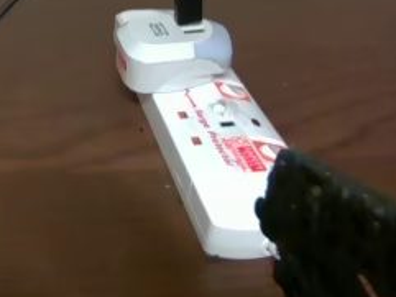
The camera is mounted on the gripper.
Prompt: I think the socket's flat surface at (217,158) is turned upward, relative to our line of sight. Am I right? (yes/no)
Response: Yes

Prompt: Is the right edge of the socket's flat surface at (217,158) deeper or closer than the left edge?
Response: Deeper

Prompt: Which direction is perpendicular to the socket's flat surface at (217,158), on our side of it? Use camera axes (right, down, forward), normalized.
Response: x=0.11, y=-0.72, z=-0.69

